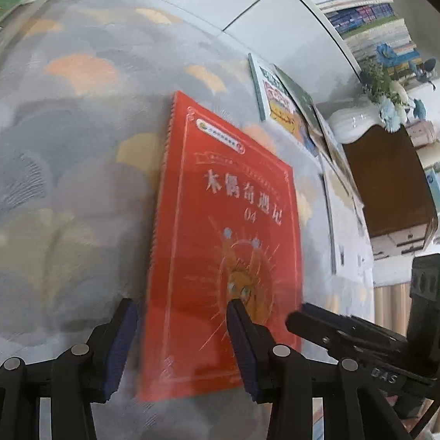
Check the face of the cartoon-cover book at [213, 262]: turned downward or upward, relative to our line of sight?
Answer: Upward.
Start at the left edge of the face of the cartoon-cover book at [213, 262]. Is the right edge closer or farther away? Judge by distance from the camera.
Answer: Farther away.
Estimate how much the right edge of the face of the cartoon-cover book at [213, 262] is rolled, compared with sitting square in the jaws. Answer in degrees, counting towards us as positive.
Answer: -32
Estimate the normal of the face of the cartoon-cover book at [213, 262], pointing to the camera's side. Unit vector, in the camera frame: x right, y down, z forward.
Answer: (0.66, -0.27, -0.70)
